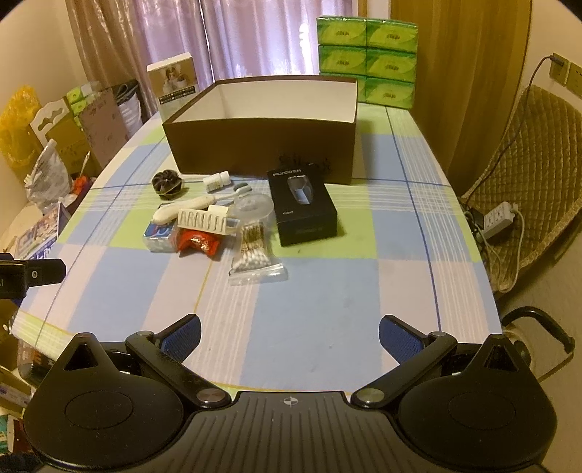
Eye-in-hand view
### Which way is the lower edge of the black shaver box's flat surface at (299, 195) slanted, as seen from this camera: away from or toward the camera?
Toward the camera

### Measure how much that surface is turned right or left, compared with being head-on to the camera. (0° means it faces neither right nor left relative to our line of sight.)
Left by 4 deg

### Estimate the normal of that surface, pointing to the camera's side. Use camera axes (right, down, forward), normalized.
[-0.07, -0.68, -0.73]

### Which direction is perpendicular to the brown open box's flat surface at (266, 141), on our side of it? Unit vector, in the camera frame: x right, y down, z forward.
[-0.22, 0.76, -0.61]

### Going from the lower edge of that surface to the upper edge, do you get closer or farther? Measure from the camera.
Closer

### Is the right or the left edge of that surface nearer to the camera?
The right edge

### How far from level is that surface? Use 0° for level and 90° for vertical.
89 deg

